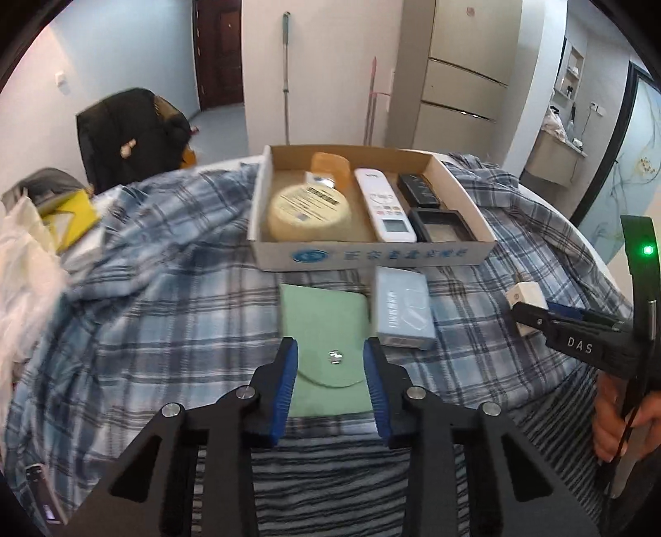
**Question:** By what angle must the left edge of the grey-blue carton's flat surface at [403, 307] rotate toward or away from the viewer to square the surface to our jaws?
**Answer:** Turn it 5° away from the viewer

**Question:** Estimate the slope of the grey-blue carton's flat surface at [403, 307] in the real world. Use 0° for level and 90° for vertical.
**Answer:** 4°

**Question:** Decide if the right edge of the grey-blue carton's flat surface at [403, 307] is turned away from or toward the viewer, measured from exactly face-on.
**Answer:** Away from the viewer

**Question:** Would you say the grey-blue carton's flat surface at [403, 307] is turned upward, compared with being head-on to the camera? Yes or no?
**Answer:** Yes

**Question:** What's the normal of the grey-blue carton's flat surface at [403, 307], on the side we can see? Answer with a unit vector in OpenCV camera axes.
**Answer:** (0.11, -0.64, -0.76)

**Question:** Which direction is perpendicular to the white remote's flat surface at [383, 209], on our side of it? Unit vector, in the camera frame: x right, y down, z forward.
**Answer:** (0.07, -0.63, -0.77)

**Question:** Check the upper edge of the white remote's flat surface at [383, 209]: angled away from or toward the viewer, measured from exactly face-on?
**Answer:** Away from the viewer

